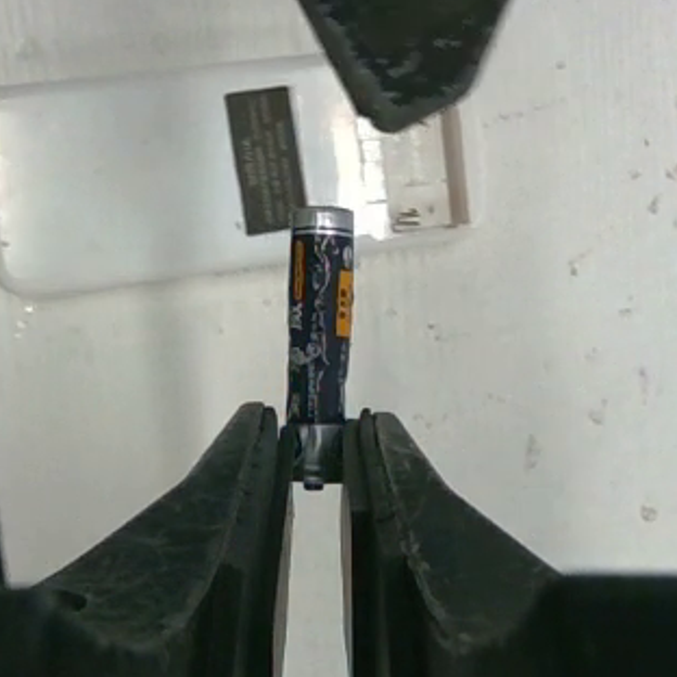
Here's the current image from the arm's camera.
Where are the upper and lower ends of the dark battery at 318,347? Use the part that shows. 321,208 and 315,487
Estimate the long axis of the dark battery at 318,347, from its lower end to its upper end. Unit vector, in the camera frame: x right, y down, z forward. x=0.02, y=-1.00, z=0.01
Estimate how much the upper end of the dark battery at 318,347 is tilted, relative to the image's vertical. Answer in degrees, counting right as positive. 1
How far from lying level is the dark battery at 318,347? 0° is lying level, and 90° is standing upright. 8°
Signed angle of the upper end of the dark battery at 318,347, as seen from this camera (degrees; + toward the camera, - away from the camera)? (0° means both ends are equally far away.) 0
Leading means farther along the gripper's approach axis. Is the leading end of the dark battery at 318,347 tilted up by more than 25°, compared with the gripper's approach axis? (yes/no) yes
